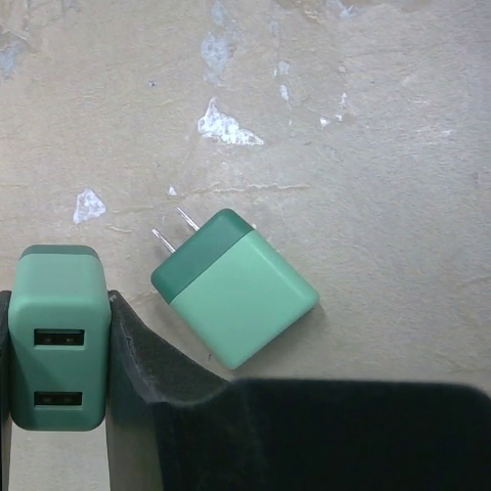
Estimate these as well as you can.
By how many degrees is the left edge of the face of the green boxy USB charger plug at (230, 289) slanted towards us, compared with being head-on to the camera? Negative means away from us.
-5

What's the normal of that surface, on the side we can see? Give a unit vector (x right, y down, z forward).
x=-0.06, y=-0.13, z=-0.99

